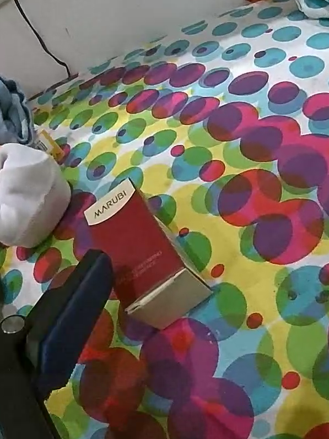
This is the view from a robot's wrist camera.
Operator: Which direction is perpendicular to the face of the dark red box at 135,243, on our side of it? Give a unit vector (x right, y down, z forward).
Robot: (-0.44, -0.51, -0.74)
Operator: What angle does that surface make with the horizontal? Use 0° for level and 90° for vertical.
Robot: 1 degree
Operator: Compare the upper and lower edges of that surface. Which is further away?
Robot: the upper edge
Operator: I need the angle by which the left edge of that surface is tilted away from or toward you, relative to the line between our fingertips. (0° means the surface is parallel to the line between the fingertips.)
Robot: away from me by 17 degrees
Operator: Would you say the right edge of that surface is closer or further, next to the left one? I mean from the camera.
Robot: closer
